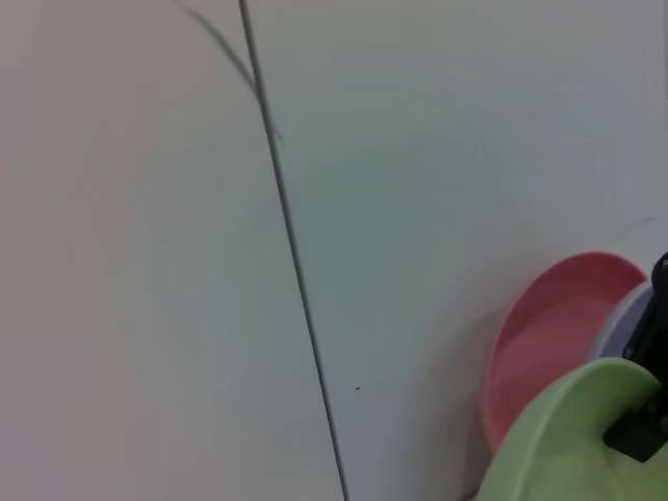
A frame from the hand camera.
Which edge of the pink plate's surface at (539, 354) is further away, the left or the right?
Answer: Right
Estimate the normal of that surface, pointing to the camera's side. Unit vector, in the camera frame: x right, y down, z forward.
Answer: x=0.47, y=-0.04, z=-0.88
